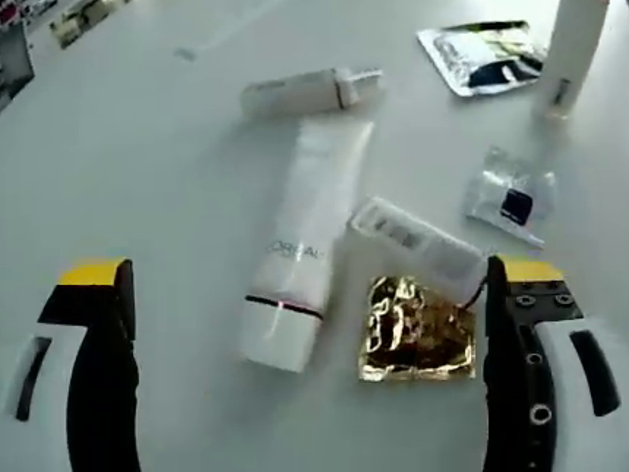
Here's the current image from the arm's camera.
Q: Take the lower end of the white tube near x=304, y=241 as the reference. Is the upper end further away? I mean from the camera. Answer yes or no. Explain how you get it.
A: Ends: upper x=340, y=114; lower x=265, y=364
Axis, lower to upper (right, down, forward): x=0.23, y=-0.86, z=0.45
Result: yes
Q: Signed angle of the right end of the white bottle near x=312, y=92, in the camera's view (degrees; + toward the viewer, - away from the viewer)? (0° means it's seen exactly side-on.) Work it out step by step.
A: Ends: right x=383, y=81; left x=241, y=105
Axis, left to right (right, down, forward): x=0.99, y=-0.12, z=-0.12
Result: 3
